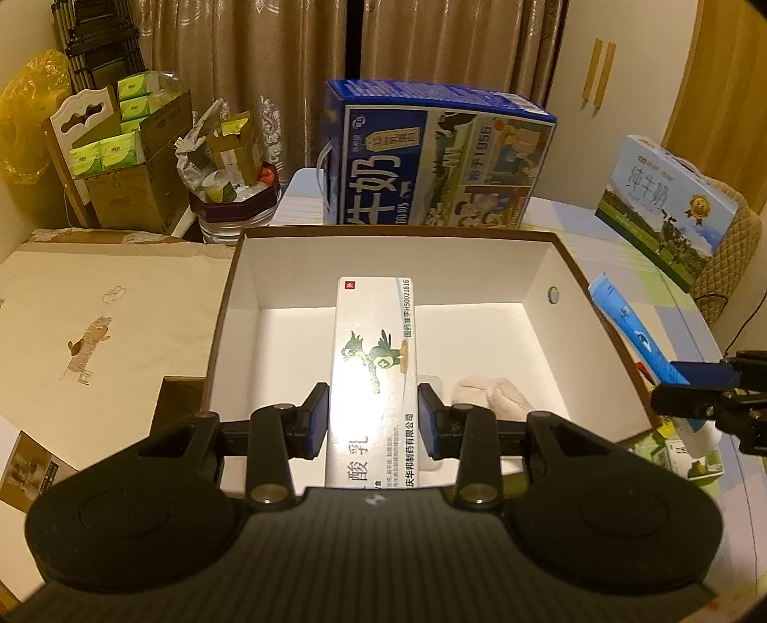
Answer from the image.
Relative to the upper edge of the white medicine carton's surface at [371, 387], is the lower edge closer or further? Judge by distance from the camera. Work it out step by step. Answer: Normal (right, down, forward): [0.06, -0.52, -0.85]
Result: closer
